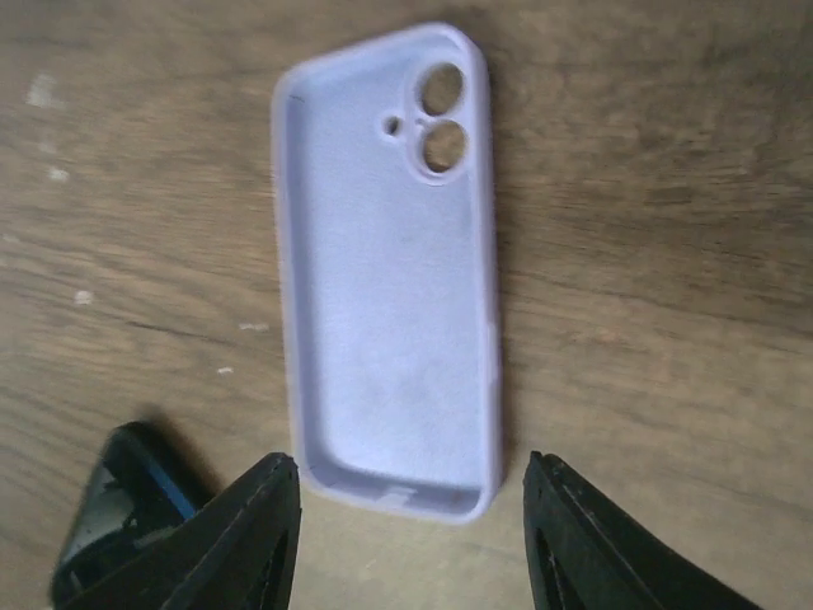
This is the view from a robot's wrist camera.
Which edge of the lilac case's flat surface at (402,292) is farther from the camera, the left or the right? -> Left.
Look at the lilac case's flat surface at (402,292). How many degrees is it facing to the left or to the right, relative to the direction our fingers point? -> Left by 29°.
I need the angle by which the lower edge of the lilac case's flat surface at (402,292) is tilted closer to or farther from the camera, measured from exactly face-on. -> Farther by 4°.
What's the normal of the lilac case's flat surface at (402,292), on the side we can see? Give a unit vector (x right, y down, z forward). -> x=-0.48, y=0.08, z=-0.88
